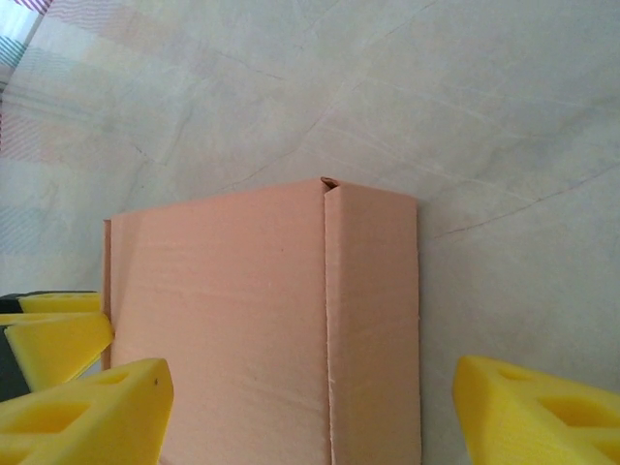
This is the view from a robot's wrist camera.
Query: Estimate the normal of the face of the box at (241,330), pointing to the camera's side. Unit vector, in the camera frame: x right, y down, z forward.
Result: (-0.67, -0.02, -0.74)
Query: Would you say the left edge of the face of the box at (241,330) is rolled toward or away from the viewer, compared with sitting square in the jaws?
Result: away
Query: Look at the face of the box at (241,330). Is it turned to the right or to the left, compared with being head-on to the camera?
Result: left
